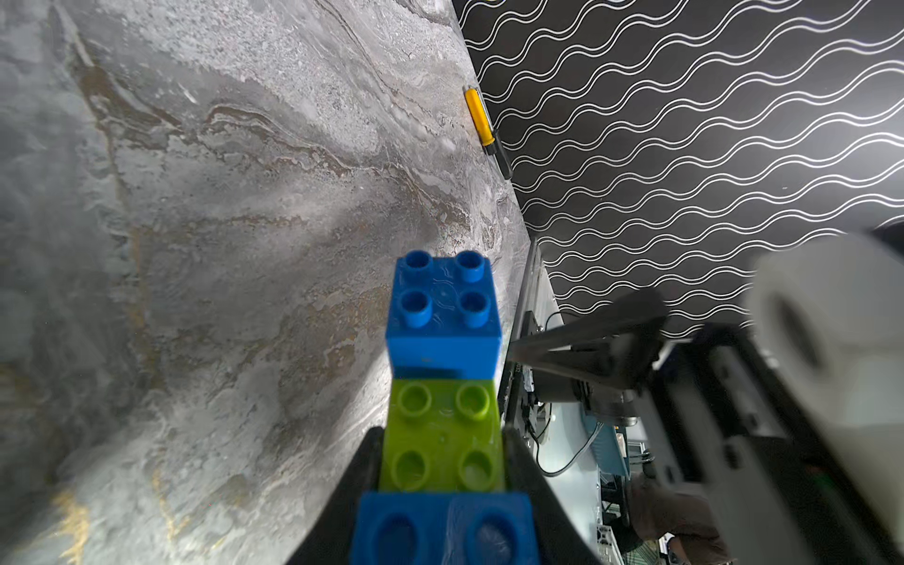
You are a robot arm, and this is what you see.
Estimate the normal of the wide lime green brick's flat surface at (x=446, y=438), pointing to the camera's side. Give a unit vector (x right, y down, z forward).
[0.03, -0.74, -0.67]

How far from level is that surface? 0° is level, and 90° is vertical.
62°

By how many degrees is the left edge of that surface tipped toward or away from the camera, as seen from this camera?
toward by 1°

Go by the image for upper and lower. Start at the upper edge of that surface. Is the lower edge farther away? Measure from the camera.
nope

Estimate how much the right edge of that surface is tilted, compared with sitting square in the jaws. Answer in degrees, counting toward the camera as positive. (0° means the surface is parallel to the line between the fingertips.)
-1

